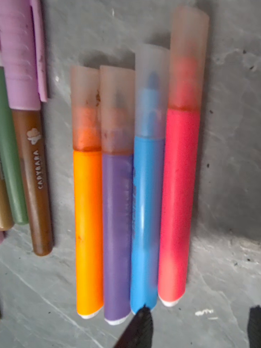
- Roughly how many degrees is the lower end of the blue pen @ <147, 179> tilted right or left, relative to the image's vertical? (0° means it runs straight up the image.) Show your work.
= Ends: lower <142, 312>; upper <153, 45>
Result: 2° left
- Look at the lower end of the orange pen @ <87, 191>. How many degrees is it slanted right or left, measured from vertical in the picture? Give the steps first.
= Ends: lower <90, 317>; upper <85, 66>
Result: 1° right
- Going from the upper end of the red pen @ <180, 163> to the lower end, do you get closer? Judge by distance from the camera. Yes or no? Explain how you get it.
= Ends: lower <170, 306>; upper <191, 7>
Axis, upper to lower (right, down, forward): [-0.02, 0.97, 0.25]
Result: no
